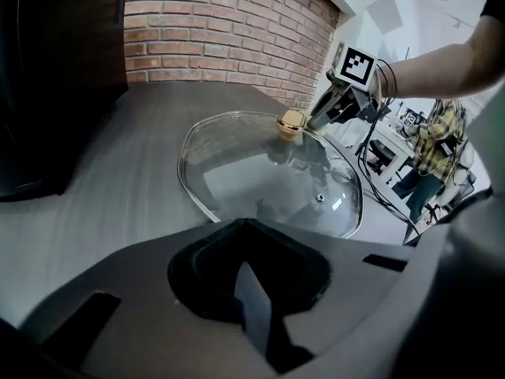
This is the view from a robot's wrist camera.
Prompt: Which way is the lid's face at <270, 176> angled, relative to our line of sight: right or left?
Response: right

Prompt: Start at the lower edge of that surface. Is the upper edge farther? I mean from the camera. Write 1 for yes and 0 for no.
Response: 1

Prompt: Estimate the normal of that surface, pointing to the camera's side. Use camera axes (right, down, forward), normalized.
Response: x=0.20, y=-0.58, z=-0.79

